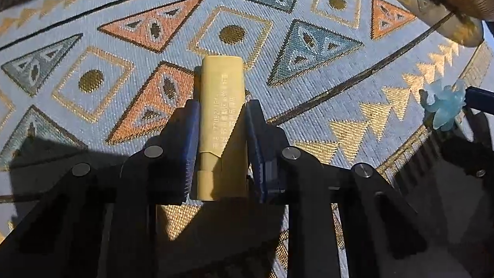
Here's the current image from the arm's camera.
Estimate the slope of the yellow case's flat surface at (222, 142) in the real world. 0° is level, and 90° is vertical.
3 degrees
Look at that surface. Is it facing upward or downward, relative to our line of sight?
Up
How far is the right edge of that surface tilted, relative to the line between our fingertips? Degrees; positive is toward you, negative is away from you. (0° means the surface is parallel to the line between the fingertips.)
-3
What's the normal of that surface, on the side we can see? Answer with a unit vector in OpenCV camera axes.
x=0.17, y=-0.20, z=-0.97
